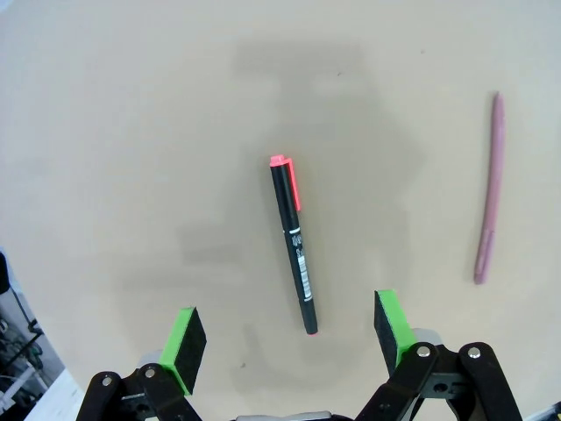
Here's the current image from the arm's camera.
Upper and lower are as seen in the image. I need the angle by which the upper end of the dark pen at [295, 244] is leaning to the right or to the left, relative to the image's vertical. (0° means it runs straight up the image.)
10 degrees left
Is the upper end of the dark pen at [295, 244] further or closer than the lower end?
closer
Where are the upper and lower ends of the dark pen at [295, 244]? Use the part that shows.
[280, 154] and [310, 334]
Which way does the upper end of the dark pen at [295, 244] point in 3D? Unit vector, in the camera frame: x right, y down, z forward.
x=-0.17, y=-0.95, z=-0.28
